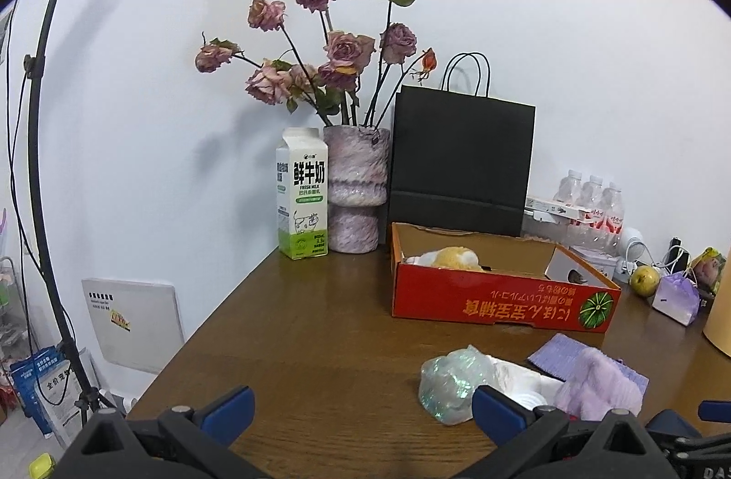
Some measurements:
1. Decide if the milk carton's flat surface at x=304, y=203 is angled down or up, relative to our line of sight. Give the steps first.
Normal (right, down, forward): [0.54, 0.24, -0.81]
Result: Down
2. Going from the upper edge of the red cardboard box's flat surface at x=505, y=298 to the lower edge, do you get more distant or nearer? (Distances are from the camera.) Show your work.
Normal (right, down, forward): [-0.06, 0.31, -0.95]
Result: More distant
